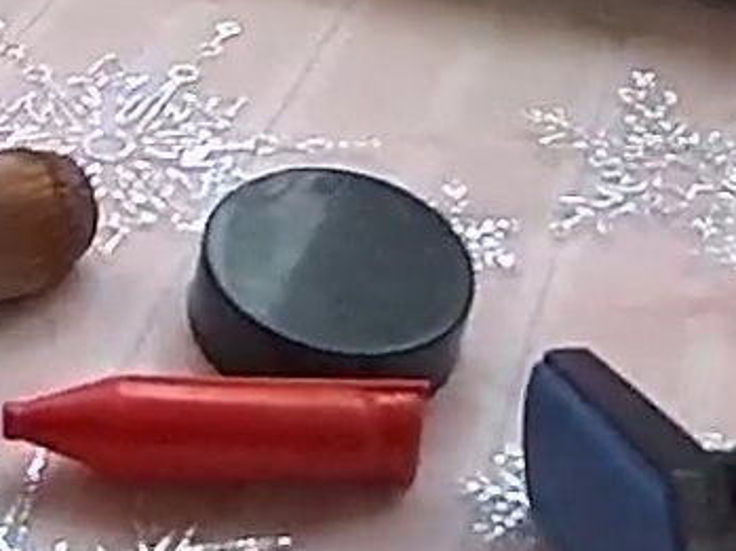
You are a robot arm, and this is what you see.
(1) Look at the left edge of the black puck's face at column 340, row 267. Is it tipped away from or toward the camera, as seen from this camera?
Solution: toward
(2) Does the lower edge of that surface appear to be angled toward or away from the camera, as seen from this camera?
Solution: toward
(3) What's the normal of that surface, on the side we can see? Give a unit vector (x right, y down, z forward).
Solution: x=0.14, y=-0.75, z=-0.64
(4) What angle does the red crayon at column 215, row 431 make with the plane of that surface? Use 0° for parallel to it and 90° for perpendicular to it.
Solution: 3 deg
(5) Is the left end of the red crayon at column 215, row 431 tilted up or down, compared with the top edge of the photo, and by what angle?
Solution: up by 1 deg
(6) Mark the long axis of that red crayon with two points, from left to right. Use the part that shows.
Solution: column 2, row 425 and column 429, row 432
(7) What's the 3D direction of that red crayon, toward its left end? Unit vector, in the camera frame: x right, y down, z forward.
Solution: x=-0.99, y=-0.01, z=-0.13
